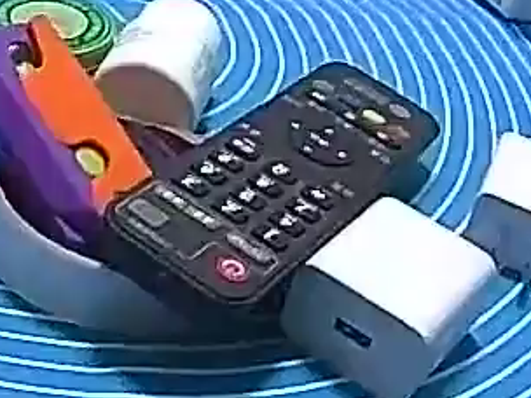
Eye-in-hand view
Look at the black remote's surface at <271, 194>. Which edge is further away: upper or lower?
upper
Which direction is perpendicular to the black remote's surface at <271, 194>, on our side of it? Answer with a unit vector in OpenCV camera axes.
(0.36, -0.79, -0.51)
